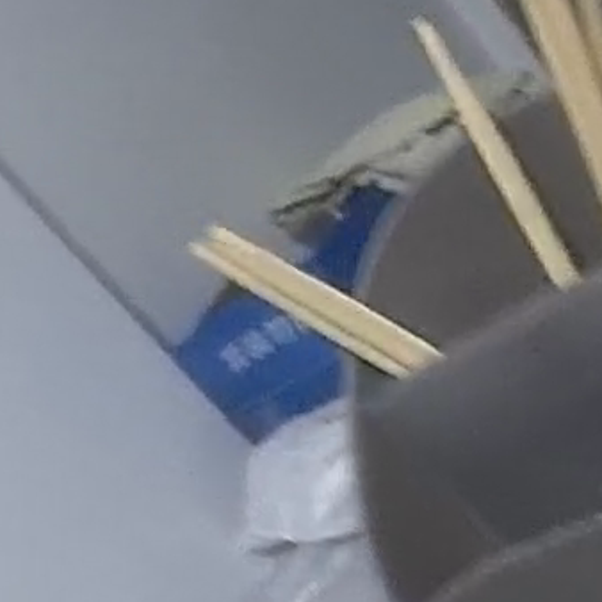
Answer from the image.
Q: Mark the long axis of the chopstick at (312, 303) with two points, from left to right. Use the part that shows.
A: (196, 237) and (428, 371)
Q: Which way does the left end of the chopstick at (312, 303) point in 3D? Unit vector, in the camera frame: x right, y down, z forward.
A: [-0.86, -0.51, 0.09]
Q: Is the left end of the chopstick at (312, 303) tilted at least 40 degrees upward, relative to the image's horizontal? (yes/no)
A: No
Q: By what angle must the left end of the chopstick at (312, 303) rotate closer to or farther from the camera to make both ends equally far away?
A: Turn it closer to the camera by 5 degrees
